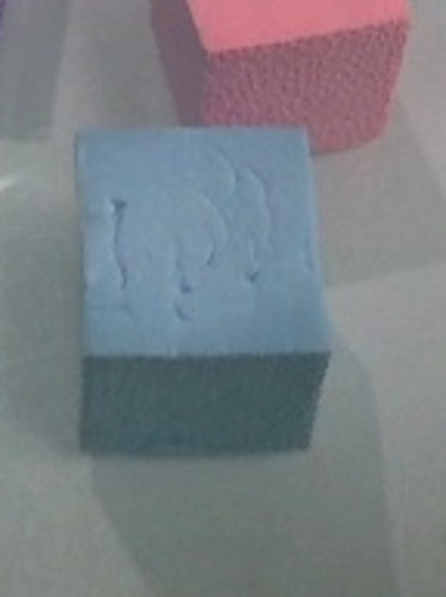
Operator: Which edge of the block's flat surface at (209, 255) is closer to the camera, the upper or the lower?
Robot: the lower edge
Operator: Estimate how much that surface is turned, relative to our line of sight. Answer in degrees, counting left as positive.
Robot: -4
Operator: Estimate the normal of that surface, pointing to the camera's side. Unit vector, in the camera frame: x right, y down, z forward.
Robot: [0.07, -0.44, -0.90]
